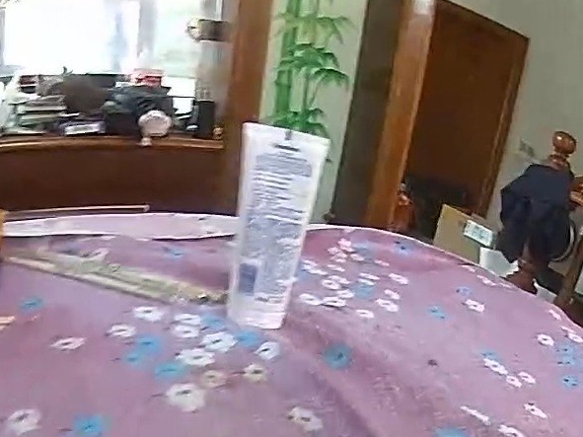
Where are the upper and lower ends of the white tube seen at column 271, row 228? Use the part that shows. column 286, row 128 and column 255, row 330
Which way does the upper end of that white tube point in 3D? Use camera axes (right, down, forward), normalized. [0.18, -0.98, -0.10]
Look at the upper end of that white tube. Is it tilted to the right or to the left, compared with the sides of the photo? To the right.
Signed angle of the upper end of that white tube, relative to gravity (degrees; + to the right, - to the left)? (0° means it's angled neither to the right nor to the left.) -1
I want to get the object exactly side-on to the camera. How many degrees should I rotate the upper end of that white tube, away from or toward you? Turn it away from me by 7 degrees.
